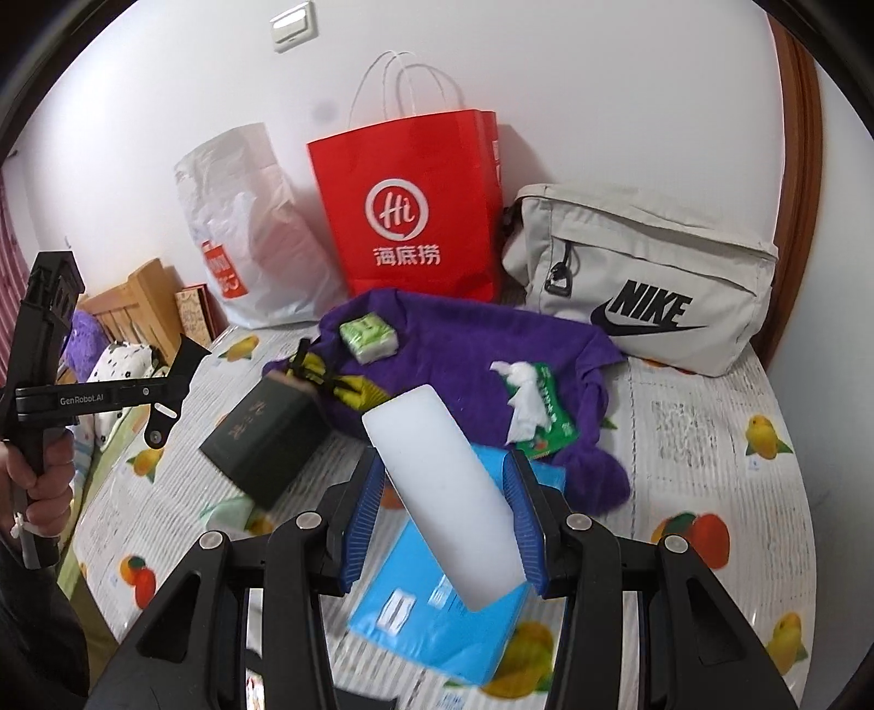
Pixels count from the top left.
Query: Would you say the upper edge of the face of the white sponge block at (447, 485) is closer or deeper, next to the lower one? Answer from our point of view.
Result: Deeper
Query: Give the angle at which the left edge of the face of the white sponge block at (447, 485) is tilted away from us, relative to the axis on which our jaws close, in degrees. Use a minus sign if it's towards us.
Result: 6
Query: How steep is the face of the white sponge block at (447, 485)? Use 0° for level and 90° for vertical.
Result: 14 degrees
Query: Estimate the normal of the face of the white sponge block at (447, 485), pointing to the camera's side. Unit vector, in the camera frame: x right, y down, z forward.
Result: x=-0.11, y=-0.59, z=-0.80
